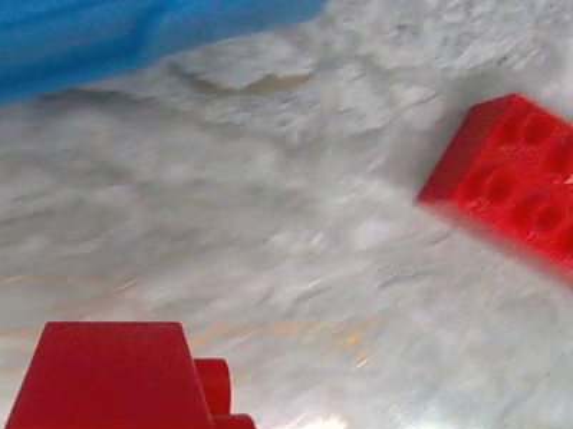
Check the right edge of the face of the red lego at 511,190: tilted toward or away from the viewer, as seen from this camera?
Away from the viewer
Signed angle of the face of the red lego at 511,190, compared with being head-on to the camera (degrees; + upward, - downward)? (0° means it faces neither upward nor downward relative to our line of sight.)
0
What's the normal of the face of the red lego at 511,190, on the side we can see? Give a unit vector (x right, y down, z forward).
x=0.25, y=0.01, z=-0.97
